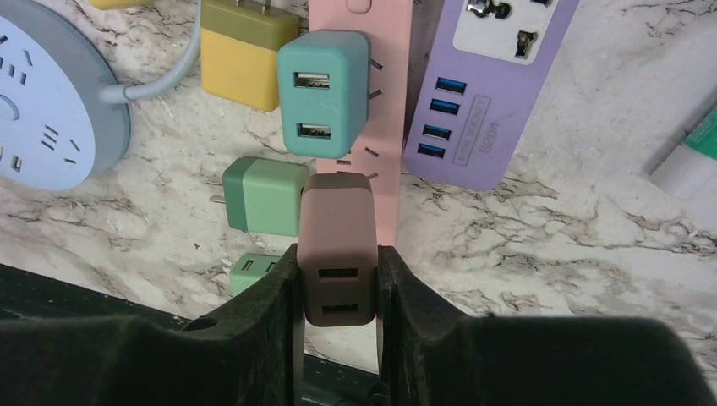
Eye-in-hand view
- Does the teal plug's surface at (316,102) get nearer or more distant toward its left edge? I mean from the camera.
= more distant
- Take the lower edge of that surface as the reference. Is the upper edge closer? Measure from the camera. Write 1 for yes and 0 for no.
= 1
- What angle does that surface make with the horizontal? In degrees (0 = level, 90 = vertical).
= 1 degree
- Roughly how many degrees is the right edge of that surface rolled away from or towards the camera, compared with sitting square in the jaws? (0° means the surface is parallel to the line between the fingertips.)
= towards the camera by 12 degrees
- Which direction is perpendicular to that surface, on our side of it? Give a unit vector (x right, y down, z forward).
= (-0.20, 0.51, -0.84)
